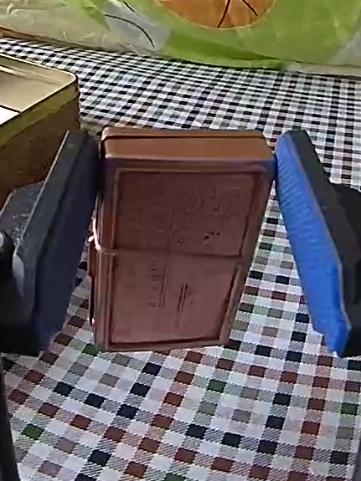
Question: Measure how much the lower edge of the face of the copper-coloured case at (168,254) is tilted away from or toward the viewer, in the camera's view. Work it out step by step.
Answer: Normal (right, down, forward): [0.13, 0.62, -0.78]
Result: 40 degrees away from the viewer

